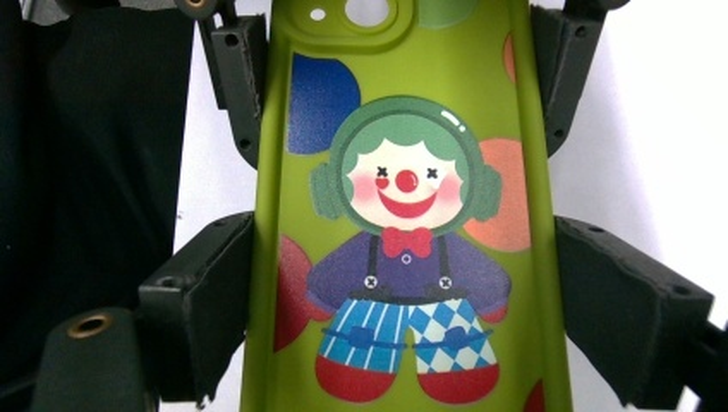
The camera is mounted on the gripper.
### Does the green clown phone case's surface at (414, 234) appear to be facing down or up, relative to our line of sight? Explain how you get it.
Normal (right, down, forward): (0.02, -0.21, -0.98)
Result: up

